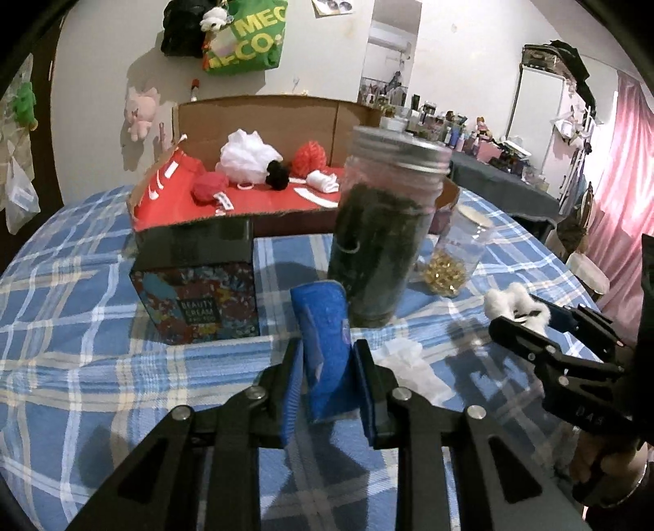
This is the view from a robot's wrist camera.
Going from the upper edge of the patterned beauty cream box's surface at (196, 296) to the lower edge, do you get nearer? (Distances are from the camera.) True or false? False
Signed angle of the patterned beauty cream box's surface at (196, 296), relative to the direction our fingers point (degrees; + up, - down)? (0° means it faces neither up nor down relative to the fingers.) -29
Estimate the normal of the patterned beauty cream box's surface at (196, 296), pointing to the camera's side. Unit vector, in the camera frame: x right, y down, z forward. x=0.24, y=0.63, z=-0.74
